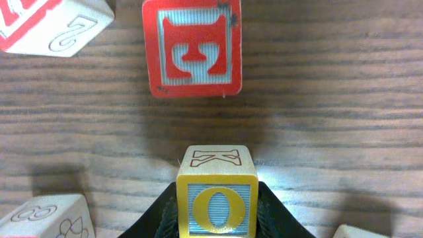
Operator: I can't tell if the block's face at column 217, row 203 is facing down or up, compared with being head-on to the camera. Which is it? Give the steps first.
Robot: Normal (right, down, forward): [-0.02, 0.18, -0.98]
Result: down
